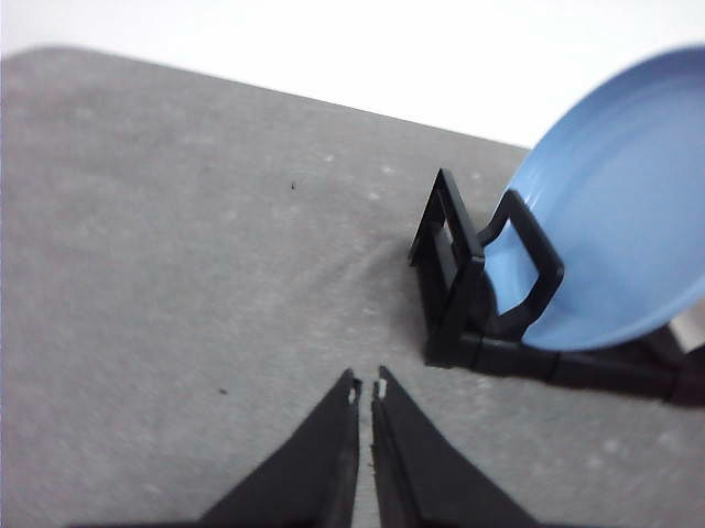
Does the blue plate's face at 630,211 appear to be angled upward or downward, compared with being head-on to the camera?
Upward.
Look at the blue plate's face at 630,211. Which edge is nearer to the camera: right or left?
The right edge.
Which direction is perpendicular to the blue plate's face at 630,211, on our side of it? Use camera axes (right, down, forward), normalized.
(-0.87, -0.40, -0.29)
